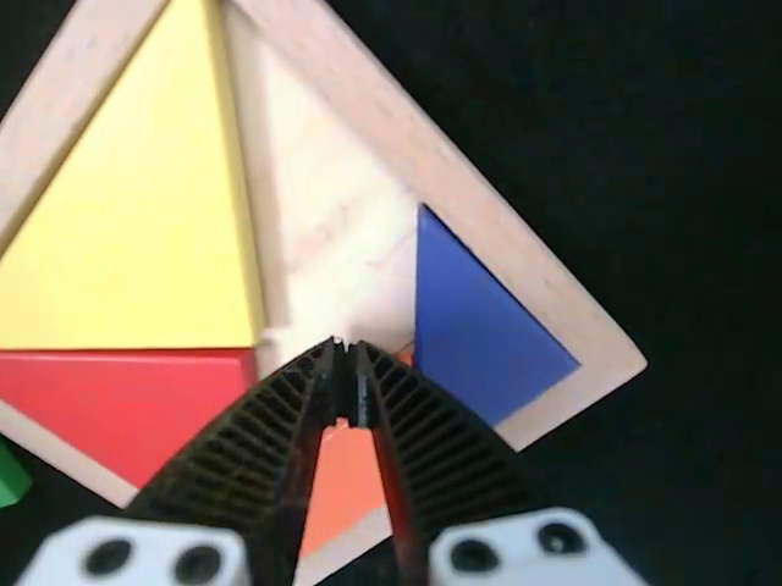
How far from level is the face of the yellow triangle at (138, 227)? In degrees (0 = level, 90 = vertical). 1°
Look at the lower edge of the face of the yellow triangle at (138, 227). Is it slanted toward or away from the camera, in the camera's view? away
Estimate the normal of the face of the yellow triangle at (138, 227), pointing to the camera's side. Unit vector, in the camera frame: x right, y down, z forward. (-0.04, 0.43, -0.90)
